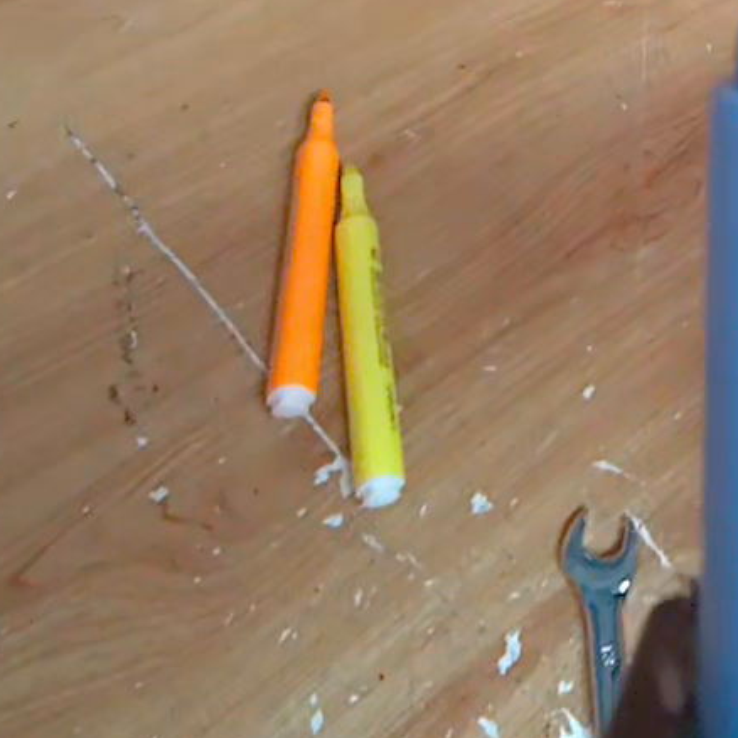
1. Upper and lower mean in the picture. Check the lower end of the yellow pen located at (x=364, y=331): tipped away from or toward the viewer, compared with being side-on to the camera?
Toward the viewer
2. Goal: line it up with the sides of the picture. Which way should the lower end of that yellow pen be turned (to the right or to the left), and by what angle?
Turn it 5° to the left
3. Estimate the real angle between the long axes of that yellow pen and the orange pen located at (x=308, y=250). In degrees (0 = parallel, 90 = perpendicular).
9°
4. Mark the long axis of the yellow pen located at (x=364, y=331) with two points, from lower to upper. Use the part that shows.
(x=380, y=506) and (x=349, y=165)
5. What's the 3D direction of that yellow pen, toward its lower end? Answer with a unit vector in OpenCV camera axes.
x=0.13, y=0.90, z=-0.43
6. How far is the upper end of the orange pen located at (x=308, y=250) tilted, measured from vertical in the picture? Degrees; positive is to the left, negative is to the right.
-6
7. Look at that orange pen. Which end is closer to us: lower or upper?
The lower end
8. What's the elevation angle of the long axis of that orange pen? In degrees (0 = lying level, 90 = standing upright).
1°
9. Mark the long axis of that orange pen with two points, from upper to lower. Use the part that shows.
(x=326, y=93) and (x=290, y=417)
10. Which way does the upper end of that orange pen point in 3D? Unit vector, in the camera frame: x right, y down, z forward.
x=0.02, y=-0.91, z=0.42
